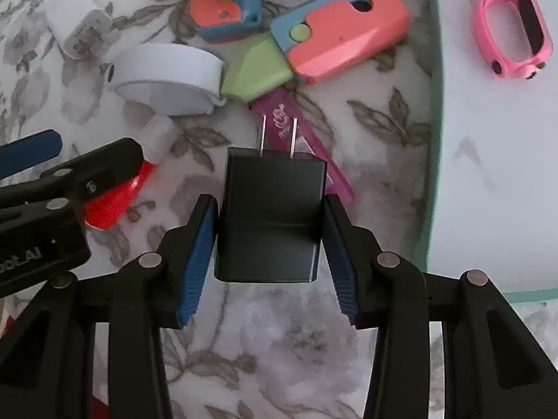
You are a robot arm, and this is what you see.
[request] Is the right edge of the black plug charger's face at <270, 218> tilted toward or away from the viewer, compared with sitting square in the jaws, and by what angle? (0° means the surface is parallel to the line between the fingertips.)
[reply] away by 9°
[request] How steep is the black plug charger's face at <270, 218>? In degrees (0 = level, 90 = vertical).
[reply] 22°
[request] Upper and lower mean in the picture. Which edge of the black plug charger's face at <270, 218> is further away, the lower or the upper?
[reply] lower
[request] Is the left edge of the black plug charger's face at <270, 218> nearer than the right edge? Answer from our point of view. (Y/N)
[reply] Y
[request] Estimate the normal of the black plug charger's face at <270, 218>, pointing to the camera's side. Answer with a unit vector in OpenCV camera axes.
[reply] x=0.20, y=0.17, z=-0.97
